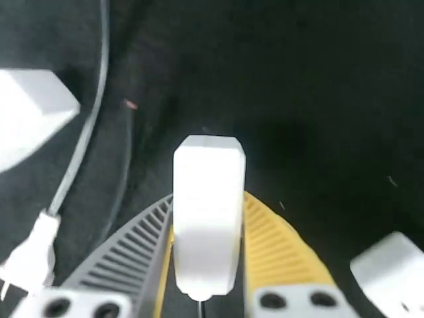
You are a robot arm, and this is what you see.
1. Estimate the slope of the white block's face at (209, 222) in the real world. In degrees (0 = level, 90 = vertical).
3 degrees
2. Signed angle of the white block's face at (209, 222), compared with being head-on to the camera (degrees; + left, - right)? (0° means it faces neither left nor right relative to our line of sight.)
3
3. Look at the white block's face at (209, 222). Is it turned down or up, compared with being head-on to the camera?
Down
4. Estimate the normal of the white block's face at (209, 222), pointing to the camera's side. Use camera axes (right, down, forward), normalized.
(-0.04, 0.25, -0.97)
